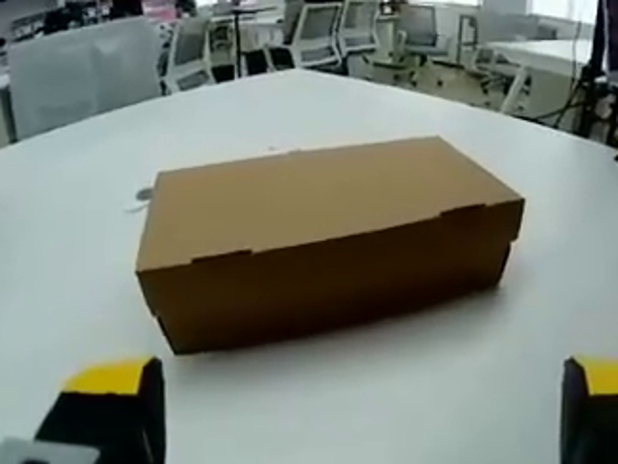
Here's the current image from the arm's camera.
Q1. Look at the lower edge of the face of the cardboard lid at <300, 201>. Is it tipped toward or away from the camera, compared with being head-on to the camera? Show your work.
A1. Normal (right, down, forward): (-0.07, -0.83, -0.56)
Result: Toward.

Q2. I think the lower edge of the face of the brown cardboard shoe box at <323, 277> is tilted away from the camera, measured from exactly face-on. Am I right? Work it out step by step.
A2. Normal (right, down, forward): (0.23, 0.57, -0.79)
Result: Yes.

